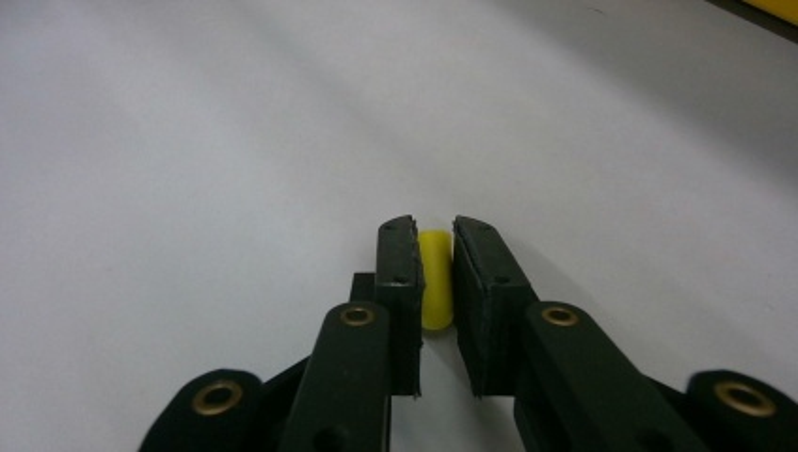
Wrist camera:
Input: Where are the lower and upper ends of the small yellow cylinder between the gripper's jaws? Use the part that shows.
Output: 437,328 and 437,230
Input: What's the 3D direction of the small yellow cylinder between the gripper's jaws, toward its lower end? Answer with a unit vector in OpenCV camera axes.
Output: (-0.04, 0.90, -0.44)
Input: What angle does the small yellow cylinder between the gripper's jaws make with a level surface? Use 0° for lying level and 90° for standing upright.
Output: 1°
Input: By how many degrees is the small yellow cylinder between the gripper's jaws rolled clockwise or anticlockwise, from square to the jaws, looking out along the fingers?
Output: 3° clockwise
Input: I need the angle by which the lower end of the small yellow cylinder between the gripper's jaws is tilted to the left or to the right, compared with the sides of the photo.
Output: 0°
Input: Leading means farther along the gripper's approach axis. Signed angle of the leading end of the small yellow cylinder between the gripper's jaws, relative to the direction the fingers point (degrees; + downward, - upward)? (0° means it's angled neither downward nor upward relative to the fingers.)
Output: -46
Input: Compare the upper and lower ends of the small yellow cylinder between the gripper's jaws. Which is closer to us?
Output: lower
